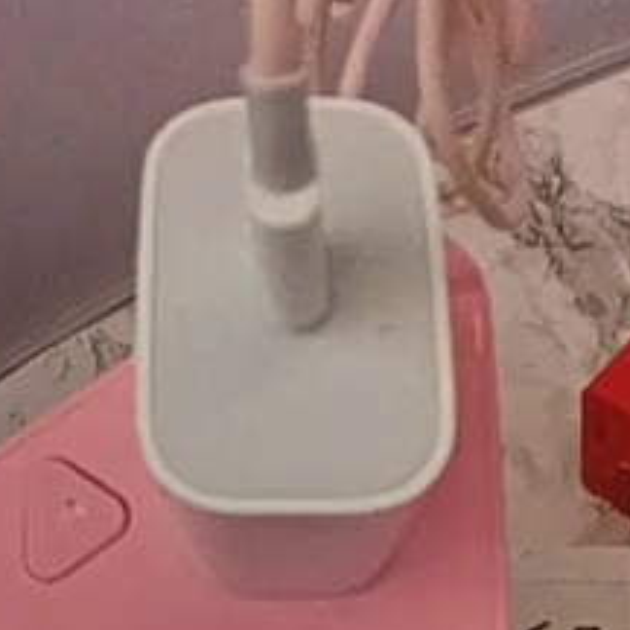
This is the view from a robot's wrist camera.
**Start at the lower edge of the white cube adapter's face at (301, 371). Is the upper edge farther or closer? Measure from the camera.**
Farther.

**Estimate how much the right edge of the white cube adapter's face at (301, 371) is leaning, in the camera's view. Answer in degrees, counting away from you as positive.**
-1

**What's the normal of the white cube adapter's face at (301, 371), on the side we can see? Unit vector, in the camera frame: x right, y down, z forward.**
x=-0.01, y=-0.41, z=-0.91

